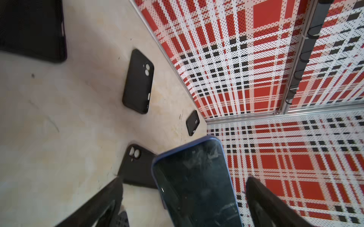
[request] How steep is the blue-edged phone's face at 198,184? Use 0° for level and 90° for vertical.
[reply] 60°
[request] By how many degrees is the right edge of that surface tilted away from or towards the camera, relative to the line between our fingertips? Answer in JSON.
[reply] {"direction": "away", "degrees": 7}
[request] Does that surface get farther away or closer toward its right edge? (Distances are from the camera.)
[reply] Farther away
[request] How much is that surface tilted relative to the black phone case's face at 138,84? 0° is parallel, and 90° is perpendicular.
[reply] 61°
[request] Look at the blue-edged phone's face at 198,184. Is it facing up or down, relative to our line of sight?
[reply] Down
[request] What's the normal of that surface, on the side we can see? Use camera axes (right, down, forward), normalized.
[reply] [0.11, 0.17, -0.98]
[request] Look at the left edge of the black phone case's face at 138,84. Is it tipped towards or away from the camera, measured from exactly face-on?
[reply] Towards
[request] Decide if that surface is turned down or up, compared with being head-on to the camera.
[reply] Up
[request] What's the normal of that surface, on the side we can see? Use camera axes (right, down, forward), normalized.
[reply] [0.90, -0.13, -0.42]
